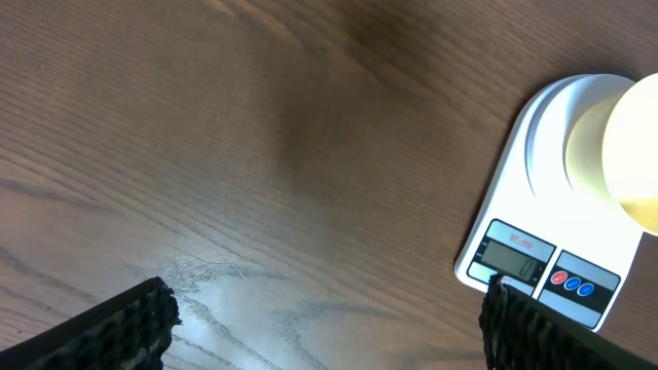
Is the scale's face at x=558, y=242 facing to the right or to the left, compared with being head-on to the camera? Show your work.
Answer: Normal (right, down, forward): x=0.10, y=0.09, z=-0.99
Result: right
